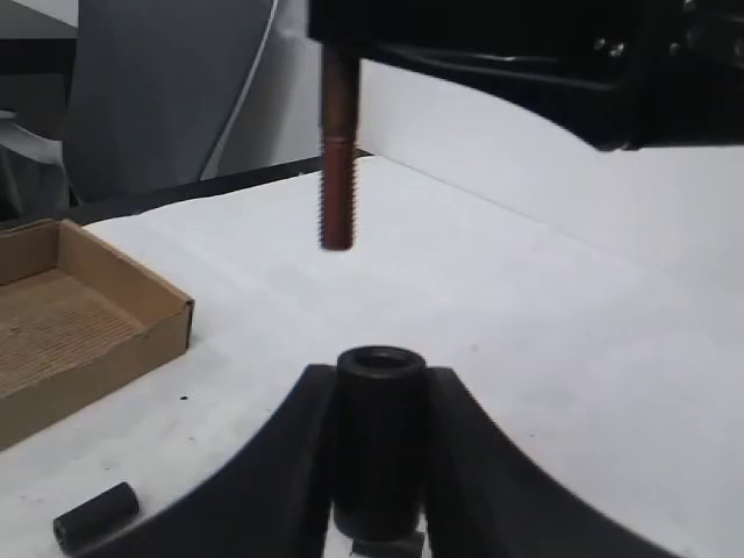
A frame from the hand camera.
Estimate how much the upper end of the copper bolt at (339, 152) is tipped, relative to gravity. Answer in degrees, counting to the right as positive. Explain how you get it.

Ends: upper (342, 46); lower (336, 250)
Axis, lower to upper (right, down, forward): (0.05, -0.91, -0.41)
Up: (0.15, -0.85, -0.51)
Result: -6

